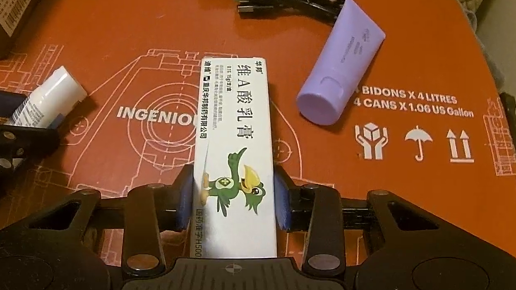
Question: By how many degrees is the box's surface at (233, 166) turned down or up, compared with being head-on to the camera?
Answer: Up by 20 deg

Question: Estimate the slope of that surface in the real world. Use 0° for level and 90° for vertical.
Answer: 1 deg

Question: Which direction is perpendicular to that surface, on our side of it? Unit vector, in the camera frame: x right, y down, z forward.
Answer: (0.06, -0.41, -0.91)

